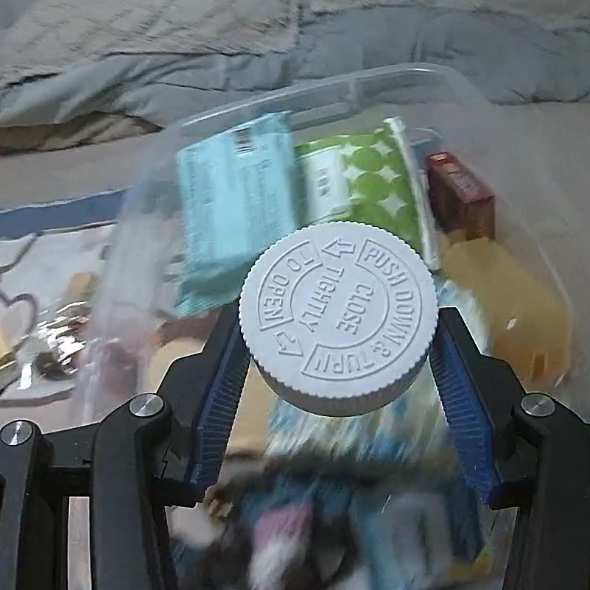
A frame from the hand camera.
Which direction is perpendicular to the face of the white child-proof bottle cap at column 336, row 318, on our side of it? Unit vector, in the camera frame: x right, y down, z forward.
(-0.15, -0.44, -0.89)
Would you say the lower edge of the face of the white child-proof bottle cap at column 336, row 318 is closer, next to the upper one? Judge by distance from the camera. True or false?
true
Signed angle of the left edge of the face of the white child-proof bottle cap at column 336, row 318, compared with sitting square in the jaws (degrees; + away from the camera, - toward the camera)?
4
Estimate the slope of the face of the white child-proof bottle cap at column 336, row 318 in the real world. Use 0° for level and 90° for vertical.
12 degrees
